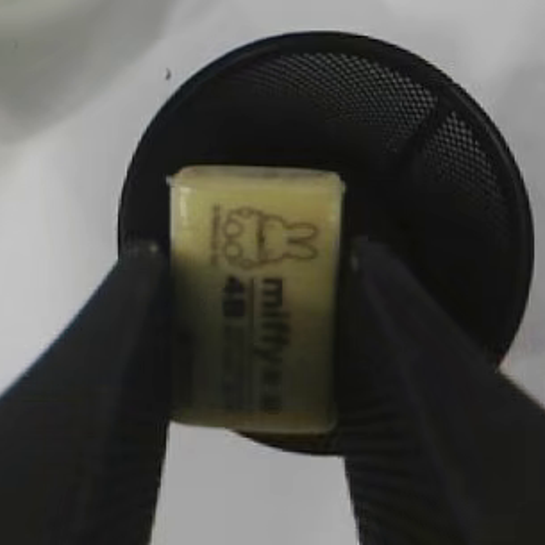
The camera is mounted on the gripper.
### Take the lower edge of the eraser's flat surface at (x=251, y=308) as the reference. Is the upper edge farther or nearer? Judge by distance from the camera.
nearer

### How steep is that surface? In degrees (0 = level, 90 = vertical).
24°

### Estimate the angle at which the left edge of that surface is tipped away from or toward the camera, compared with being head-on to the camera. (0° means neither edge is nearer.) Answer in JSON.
{"direction": "away", "degrees": 6}

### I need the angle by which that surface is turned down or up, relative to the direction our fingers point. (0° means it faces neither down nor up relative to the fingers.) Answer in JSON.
{"direction": "up", "degrees": 19}

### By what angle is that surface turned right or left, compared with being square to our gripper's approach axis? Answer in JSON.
{"direction": "left", "degrees": 7}

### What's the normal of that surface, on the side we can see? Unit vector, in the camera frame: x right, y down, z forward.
(-0.07, 0.29, -0.95)

